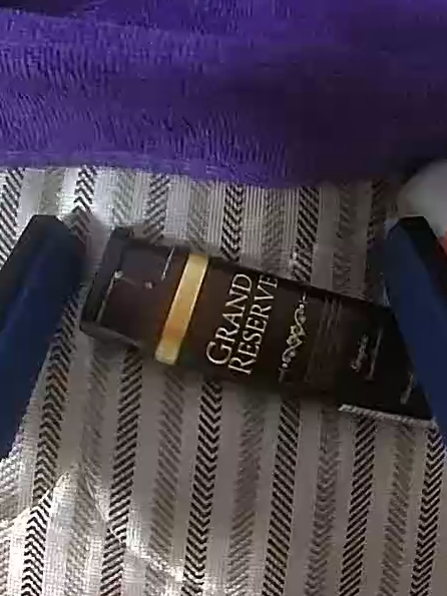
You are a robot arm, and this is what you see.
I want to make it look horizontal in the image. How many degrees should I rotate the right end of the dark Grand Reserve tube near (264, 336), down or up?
Turn it 17° up

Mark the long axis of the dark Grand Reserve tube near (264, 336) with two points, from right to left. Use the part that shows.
(441, 383) and (91, 274)

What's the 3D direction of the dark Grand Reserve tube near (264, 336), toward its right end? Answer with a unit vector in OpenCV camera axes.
[0.95, 0.32, 0.03]

